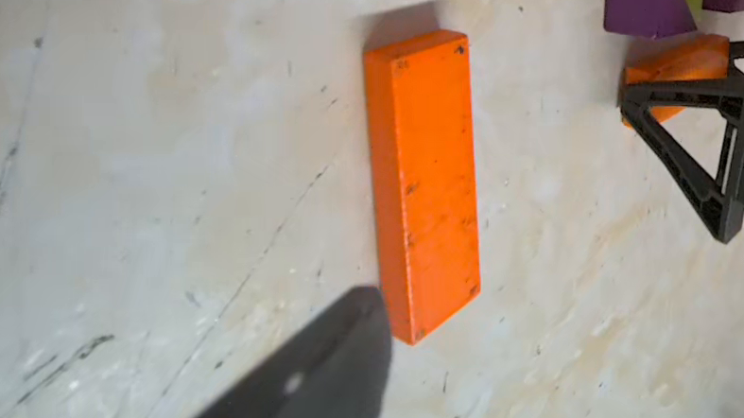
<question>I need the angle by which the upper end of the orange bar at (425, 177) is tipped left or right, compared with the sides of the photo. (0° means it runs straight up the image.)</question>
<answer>3° left</answer>
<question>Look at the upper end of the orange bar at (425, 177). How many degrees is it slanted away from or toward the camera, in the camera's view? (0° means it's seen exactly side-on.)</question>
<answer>27° toward the camera</answer>
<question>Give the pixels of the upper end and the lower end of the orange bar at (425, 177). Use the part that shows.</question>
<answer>(417, 33) and (434, 337)</answer>
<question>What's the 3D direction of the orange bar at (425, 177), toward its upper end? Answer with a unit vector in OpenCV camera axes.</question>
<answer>[-0.13, -0.88, -0.46]</answer>
